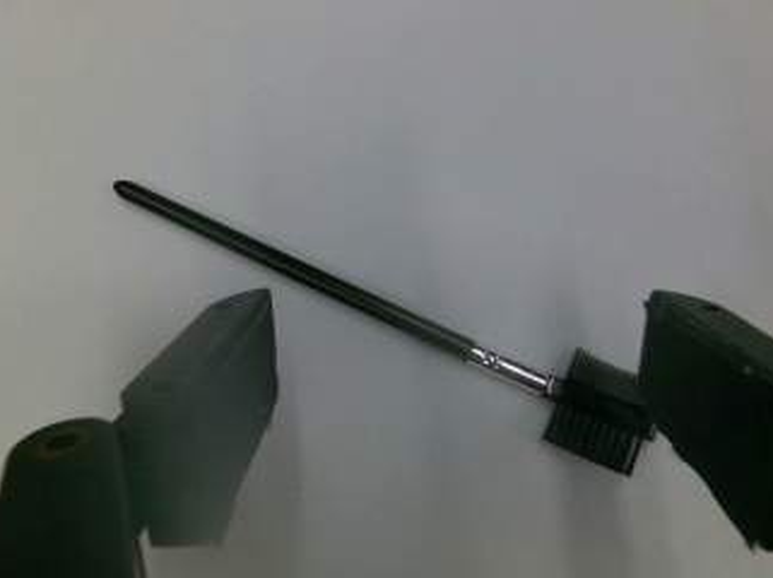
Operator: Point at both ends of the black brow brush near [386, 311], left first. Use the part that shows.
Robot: [114, 183] and [652, 436]
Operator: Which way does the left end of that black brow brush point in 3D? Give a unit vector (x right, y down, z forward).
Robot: [-0.89, -0.41, 0.19]
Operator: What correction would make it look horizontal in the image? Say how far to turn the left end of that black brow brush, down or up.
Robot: turn it down by 25 deg
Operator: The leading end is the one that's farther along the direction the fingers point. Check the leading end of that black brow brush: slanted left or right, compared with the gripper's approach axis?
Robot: left
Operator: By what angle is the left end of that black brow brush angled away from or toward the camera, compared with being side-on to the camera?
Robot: away by 13 deg
